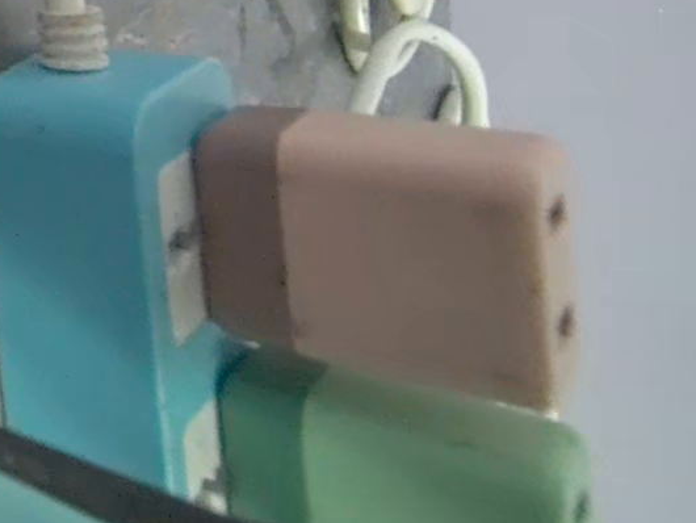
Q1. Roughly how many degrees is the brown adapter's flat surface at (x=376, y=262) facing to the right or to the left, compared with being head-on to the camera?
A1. left by 15 deg

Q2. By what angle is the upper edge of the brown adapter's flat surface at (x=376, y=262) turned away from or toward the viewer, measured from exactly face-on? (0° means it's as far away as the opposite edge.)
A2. toward by 22 deg

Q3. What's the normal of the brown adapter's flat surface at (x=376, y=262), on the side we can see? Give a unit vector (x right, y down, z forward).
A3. (-0.26, 0.37, -0.89)

